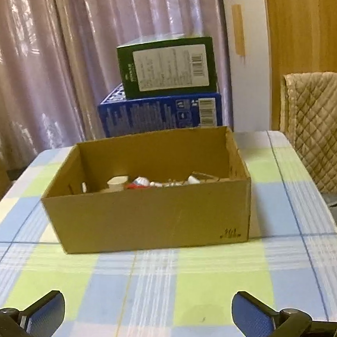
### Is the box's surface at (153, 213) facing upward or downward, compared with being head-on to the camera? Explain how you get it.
Normal (right, down, forward): (-0.01, 0.50, -0.87)
Result: Down.

